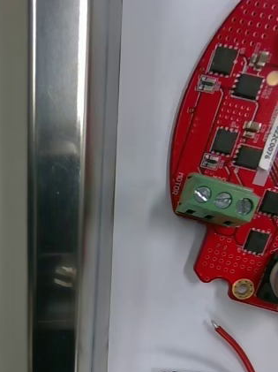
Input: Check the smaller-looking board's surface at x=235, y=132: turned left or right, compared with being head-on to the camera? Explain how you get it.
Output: Normal (right, down, forward): (0.11, -0.04, -0.99)
Result: right
